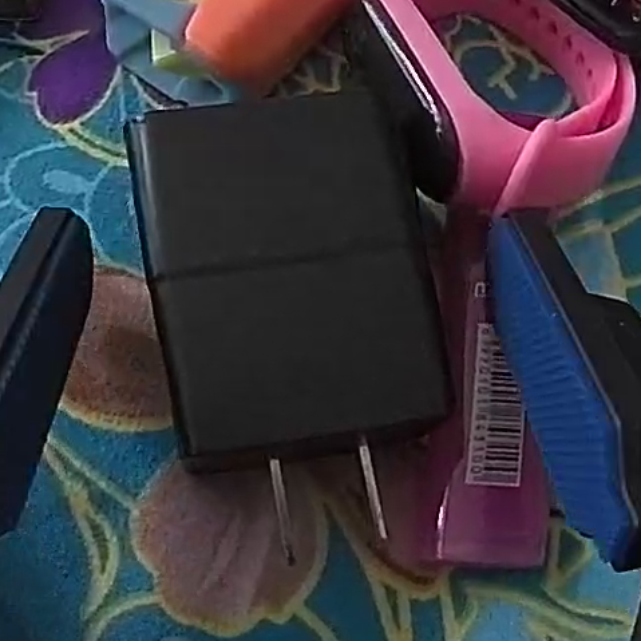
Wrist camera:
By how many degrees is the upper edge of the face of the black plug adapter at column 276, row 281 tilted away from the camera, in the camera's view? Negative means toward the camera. 14
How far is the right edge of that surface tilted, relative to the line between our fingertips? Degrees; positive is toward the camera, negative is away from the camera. 1
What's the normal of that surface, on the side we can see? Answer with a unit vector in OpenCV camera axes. x=0.04, y=-0.20, z=-0.98
